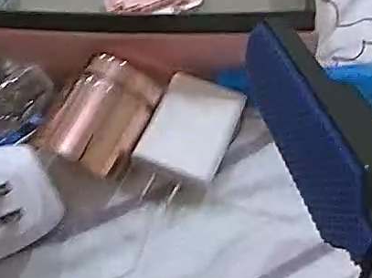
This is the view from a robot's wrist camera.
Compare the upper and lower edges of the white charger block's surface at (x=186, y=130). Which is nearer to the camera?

the lower edge

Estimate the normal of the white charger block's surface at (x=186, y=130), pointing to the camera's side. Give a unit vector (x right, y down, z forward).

(0.02, -0.40, -0.91)

